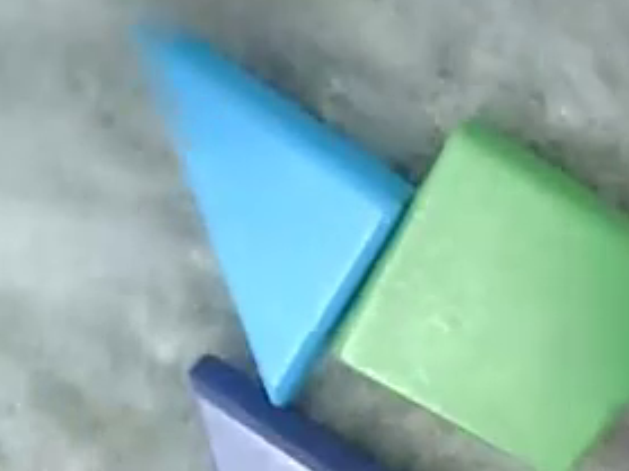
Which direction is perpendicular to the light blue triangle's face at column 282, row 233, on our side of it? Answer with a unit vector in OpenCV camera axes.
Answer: (-0.36, 0.25, -0.90)
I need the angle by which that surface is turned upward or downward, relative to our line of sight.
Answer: 16° down
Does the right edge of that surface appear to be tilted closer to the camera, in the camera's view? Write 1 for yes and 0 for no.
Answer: 1
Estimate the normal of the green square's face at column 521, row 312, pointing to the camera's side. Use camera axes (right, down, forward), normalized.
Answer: (-0.34, 0.29, -0.90)
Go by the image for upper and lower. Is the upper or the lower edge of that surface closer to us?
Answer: upper
